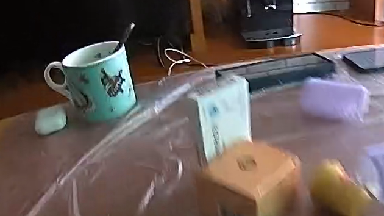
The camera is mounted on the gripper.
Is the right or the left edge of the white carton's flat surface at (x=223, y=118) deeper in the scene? right
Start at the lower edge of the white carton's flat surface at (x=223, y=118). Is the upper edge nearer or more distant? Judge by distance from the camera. nearer
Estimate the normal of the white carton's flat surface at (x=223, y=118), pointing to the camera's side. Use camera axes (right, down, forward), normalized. x=0.58, y=0.27, z=-0.76
